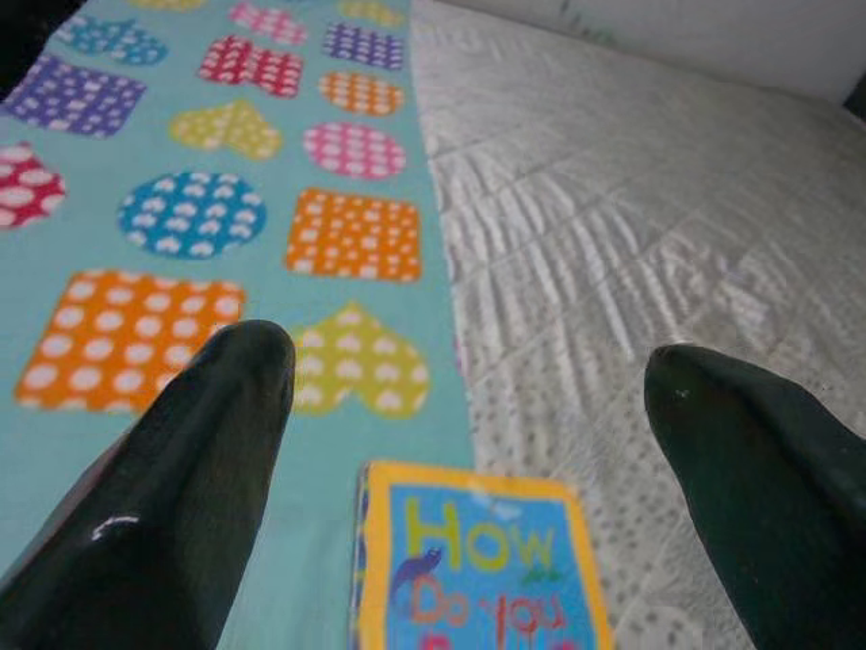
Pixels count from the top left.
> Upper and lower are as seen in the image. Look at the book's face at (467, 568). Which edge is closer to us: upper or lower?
the lower edge
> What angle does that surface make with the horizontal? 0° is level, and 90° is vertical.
2 degrees
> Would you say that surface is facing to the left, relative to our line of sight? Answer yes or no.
no
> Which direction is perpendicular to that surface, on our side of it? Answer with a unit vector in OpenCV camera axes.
[0.27, -0.69, -0.67]
